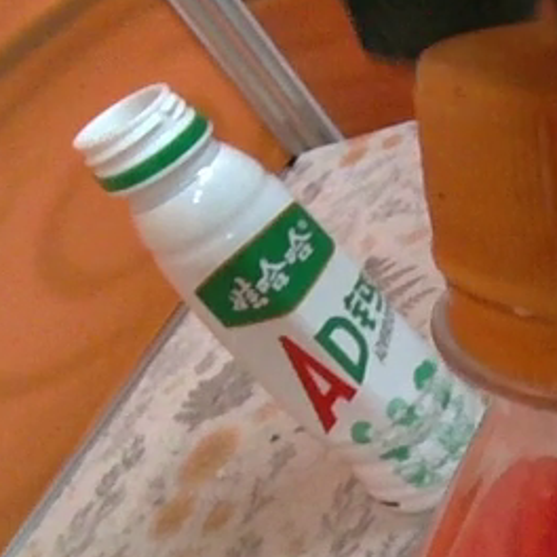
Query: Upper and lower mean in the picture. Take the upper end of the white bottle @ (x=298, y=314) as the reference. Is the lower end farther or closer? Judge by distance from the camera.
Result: Farther.
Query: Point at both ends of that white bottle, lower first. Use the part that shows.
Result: (x=453, y=488) and (x=114, y=106)
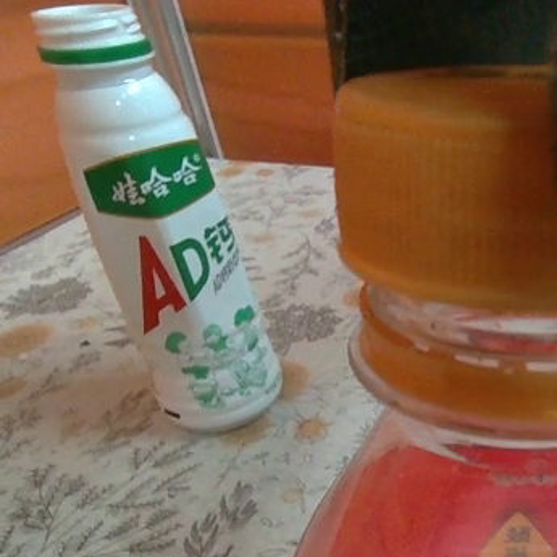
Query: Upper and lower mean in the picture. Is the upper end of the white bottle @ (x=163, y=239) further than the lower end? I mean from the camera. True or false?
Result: False.
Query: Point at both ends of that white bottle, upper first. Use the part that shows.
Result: (x=70, y=6) and (x=236, y=425)
